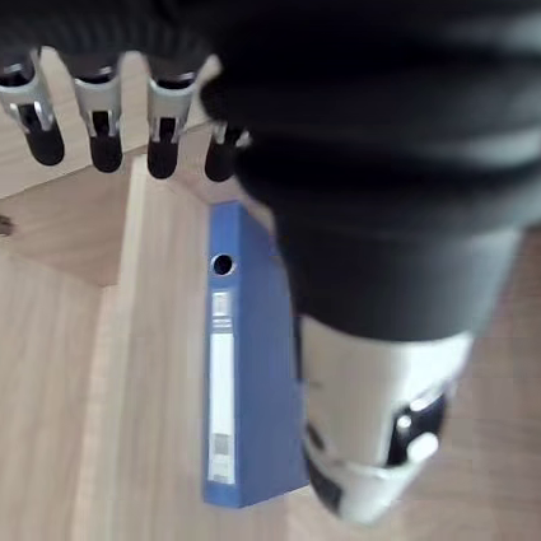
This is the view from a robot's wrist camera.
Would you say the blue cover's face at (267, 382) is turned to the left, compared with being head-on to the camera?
no
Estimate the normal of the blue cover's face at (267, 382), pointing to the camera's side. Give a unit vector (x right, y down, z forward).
(0.92, -0.10, -0.39)
